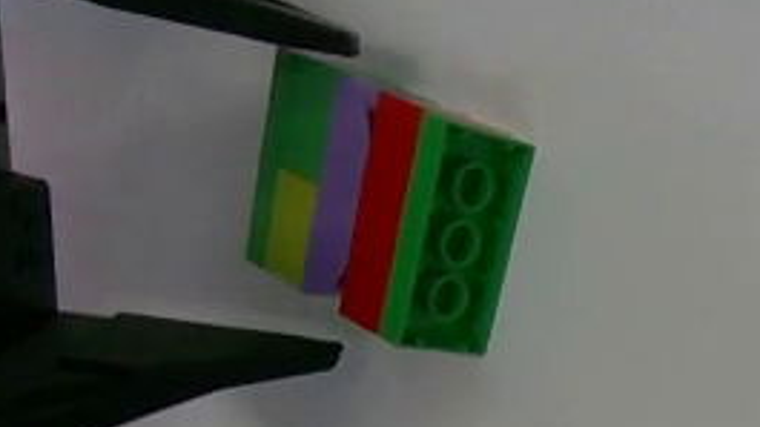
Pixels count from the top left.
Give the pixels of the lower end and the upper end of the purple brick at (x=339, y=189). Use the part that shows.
(x=320, y=295) and (x=360, y=79)
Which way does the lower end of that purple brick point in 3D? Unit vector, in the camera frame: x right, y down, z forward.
[-0.25, 0.95, 0.18]
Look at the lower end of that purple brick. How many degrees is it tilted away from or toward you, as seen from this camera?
away from me by 10 degrees
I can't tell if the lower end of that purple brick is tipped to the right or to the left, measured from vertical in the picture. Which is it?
to the left
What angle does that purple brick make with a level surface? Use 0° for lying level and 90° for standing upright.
1 degree
